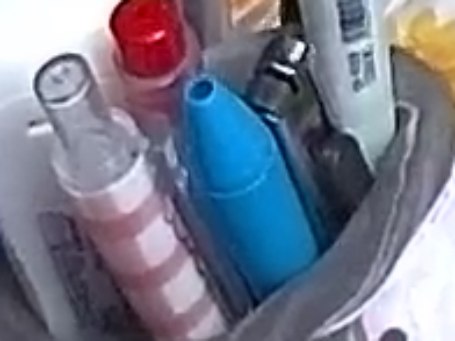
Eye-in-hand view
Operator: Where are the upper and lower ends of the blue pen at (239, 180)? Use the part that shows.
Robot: (190, 78) and (291, 281)
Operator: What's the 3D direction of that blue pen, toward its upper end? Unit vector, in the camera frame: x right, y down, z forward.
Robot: [-0.39, -0.74, -0.55]
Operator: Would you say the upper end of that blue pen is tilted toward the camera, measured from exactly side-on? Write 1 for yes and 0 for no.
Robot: 1
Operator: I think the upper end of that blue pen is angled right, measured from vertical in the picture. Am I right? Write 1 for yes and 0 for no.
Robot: 0
